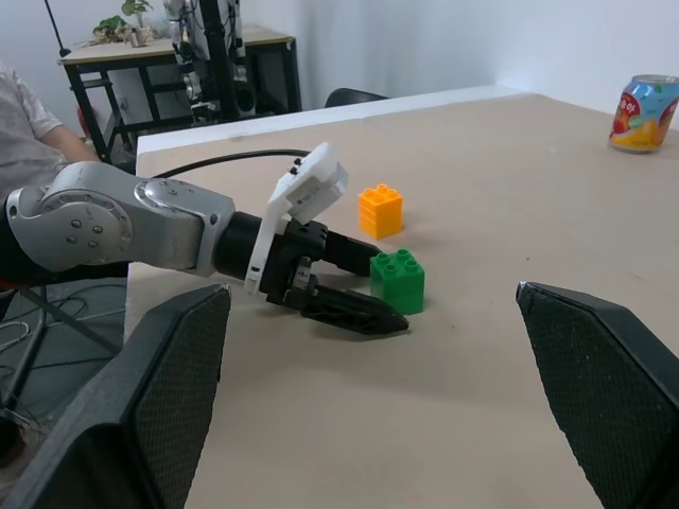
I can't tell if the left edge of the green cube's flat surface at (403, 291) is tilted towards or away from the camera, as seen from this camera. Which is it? Towards the camera
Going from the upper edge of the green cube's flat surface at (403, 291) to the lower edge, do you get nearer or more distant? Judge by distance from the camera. More distant
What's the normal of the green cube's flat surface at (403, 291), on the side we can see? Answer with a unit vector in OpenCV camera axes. x=0.21, y=0.51, z=-0.83
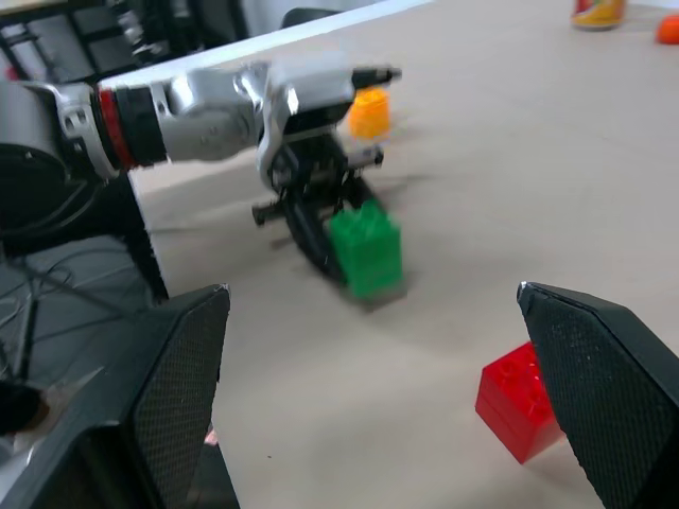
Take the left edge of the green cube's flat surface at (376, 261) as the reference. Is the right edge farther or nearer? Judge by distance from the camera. Farther
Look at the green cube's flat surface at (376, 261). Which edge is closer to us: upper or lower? The upper edge
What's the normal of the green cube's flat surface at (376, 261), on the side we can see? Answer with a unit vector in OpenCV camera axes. x=0.35, y=0.53, z=-0.77
